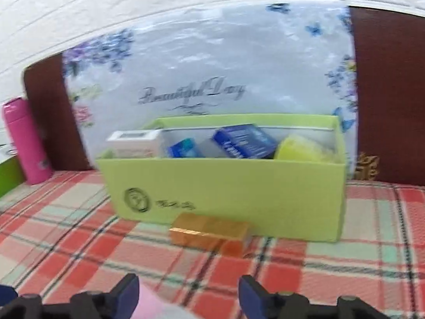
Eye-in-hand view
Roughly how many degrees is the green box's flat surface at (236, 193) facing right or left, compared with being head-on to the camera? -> left by 19°
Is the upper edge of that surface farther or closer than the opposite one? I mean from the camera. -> closer
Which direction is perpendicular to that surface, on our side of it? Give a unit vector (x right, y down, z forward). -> (-0.33, 0.44, -0.84)
